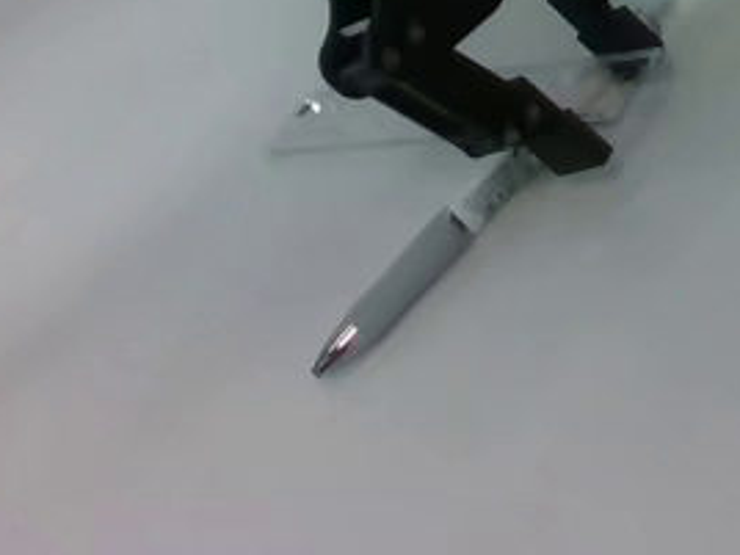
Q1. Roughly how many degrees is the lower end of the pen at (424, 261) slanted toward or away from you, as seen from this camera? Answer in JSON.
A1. {"direction": "toward", "degrees": 2}

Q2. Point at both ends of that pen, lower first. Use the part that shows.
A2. (314, 375) and (529, 153)

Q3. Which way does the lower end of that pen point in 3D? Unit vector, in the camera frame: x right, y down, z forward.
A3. (-0.70, 0.71, 0.00)

